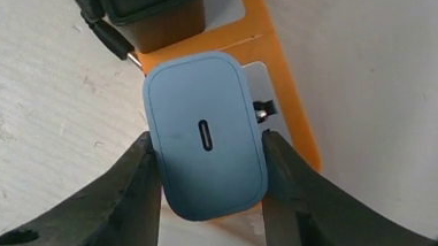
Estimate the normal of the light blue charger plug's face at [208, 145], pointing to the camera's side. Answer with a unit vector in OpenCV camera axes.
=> (0.03, 0.07, -1.00)
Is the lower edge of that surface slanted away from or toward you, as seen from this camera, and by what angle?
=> 7 degrees away
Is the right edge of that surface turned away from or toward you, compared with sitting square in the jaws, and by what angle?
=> 2 degrees away
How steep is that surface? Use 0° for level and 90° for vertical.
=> 7 degrees
